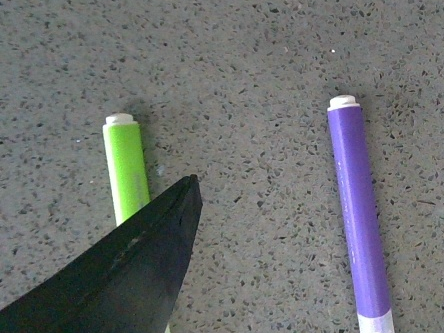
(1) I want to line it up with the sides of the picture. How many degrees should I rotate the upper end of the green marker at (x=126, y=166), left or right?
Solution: Turn it 8 degrees right.
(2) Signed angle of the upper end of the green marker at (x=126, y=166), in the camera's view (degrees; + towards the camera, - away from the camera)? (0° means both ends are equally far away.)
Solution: -2
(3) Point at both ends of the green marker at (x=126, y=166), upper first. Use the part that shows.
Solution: (x=119, y=113) and (x=133, y=221)
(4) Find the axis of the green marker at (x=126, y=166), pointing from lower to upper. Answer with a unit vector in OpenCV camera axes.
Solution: [-0.17, -0.99, 0.00]
